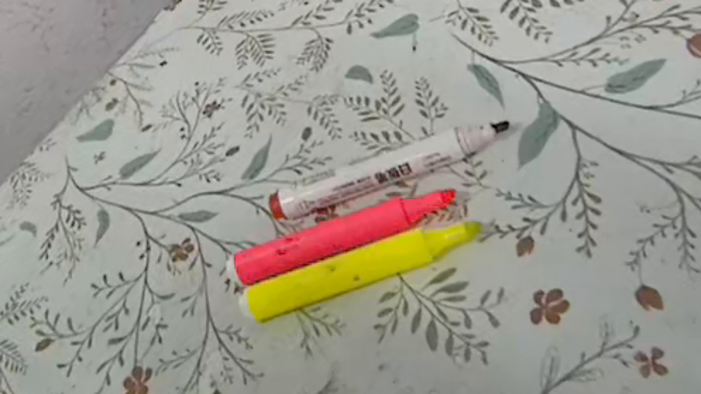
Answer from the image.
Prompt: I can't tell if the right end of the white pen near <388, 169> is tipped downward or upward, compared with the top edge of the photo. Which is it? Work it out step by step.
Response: Ends: right <509, 124>; left <271, 212>
Result: upward

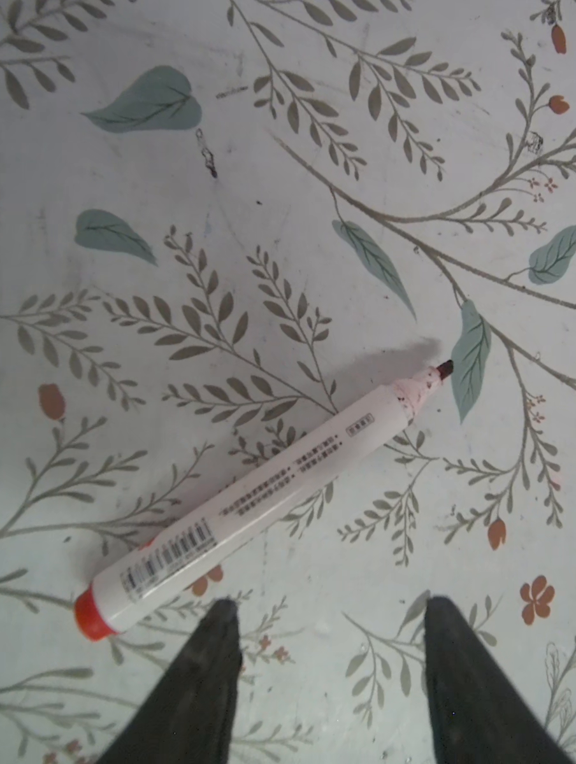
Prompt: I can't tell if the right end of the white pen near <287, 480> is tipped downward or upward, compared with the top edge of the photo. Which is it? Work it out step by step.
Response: Ends: right <455, 363>; left <76, 625>
Result: upward

